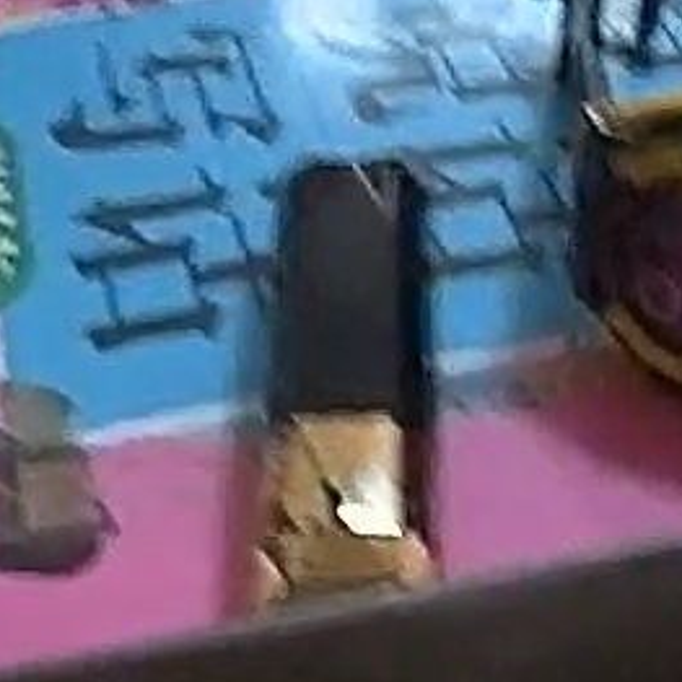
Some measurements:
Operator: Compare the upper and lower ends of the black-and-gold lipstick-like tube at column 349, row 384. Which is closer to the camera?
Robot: The lower end.
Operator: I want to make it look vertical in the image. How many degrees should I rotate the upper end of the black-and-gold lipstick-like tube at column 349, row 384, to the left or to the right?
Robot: Turn it 2 degrees to the left.
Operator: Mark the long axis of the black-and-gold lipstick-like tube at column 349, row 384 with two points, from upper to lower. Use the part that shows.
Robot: column 359, row 160 and column 341, row 609
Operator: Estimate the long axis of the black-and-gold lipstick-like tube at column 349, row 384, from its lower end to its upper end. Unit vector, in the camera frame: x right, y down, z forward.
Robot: (0.03, -0.70, 0.72)
